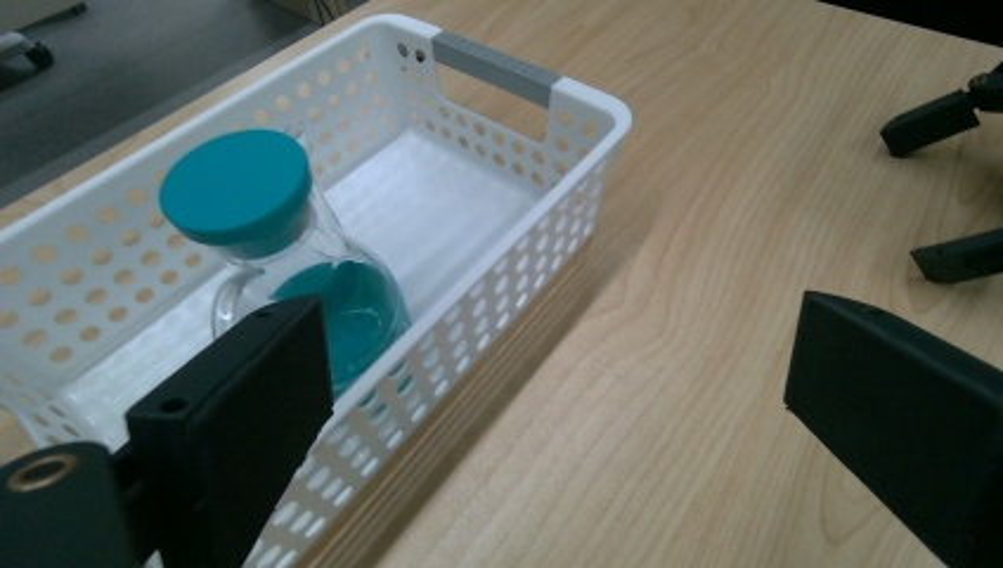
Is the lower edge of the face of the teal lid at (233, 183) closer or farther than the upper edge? Closer.
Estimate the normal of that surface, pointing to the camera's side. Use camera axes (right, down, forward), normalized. x=-0.06, y=-0.57, z=-0.82
